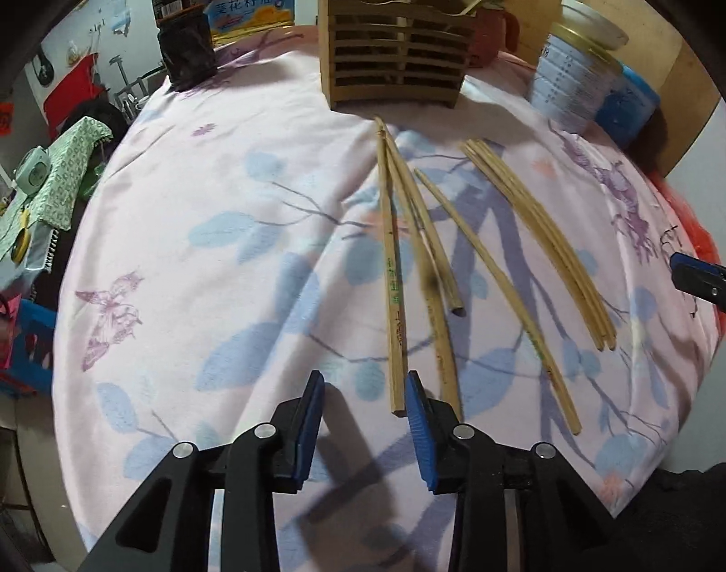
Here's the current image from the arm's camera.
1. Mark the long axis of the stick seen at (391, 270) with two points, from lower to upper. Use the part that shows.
(399, 416) and (378, 126)
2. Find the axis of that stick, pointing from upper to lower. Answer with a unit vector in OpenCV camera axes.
x=0.02, y=0.90, z=-0.44
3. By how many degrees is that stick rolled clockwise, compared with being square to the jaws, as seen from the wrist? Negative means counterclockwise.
-2
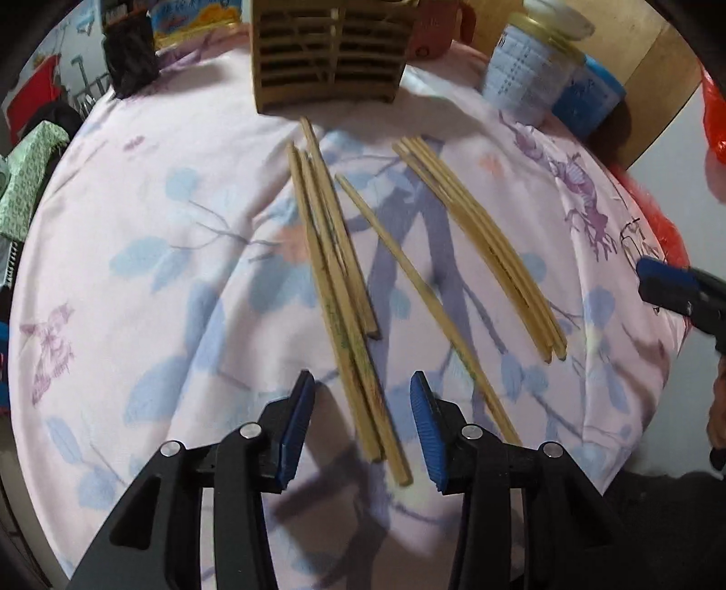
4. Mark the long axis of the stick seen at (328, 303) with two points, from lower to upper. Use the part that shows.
(375, 461) and (289, 143)
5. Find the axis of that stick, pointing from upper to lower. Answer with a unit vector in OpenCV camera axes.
x=0.29, y=0.89, z=-0.35
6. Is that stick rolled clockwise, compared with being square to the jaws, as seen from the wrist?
nope
